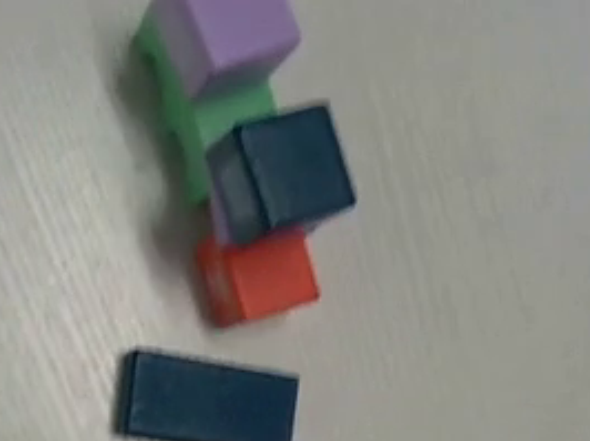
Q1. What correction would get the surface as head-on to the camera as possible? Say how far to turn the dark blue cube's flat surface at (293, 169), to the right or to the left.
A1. Turn it 21 deg to the left.

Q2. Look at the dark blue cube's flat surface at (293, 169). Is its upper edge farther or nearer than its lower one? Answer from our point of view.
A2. Farther.

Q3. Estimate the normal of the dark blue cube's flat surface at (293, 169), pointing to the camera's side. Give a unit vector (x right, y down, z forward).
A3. [0.35, -0.17, -0.92]

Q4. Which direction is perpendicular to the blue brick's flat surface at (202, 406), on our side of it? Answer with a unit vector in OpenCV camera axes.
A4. [0.36, -0.22, -0.91]

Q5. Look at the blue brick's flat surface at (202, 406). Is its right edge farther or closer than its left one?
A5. Farther.

